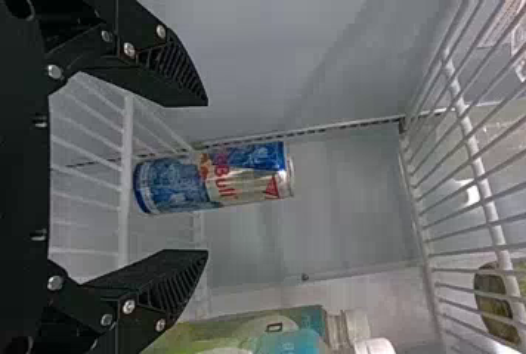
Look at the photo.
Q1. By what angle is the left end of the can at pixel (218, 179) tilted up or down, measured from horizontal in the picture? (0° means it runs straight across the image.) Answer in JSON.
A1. {"direction": "down", "degrees": 9}

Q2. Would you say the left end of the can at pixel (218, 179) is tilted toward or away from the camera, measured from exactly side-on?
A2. away

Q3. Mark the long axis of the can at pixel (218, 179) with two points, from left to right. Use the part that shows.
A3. (134, 192) and (292, 168)

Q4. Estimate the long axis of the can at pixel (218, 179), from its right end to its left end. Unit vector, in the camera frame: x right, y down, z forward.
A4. [-0.98, 0.15, 0.16]

